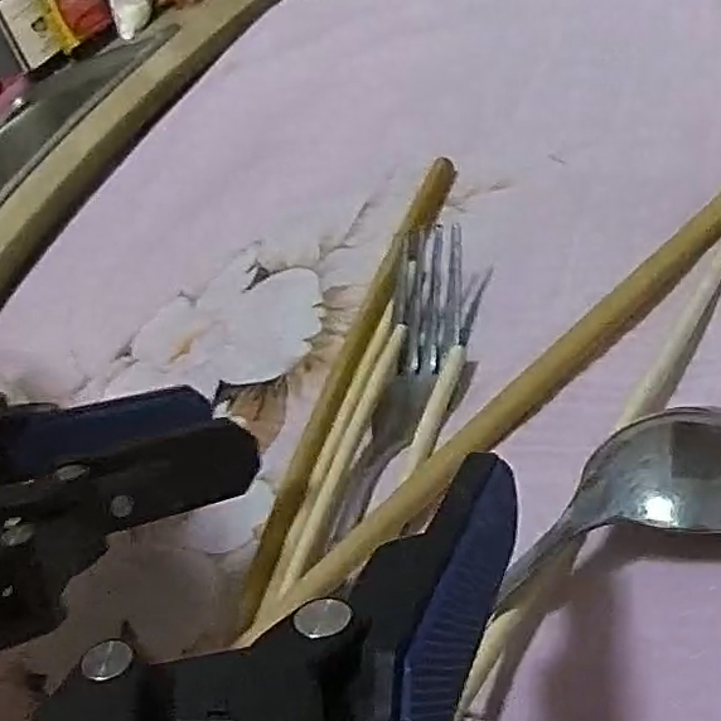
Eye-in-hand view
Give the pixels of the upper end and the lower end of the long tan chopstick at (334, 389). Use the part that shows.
(446, 160) and (243, 625)
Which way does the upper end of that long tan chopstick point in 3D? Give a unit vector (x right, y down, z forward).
x=0.37, y=-0.79, z=0.48
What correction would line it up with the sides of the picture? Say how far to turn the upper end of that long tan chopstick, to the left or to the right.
Turn it 24° to the left
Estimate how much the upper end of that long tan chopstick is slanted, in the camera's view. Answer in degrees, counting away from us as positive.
29
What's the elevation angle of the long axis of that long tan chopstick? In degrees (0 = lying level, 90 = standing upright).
1°
